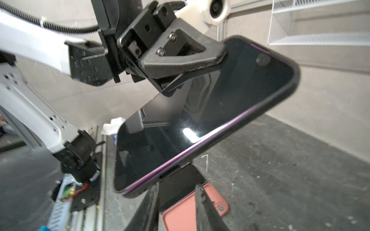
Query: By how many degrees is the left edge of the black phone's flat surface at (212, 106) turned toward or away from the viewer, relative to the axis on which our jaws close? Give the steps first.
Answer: Normal (right, down, forward): x=-0.52, y=-0.49, z=-0.70
Line between the fingertips: x=1.00, y=0.01, z=0.05
Result: 34° away from the viewer
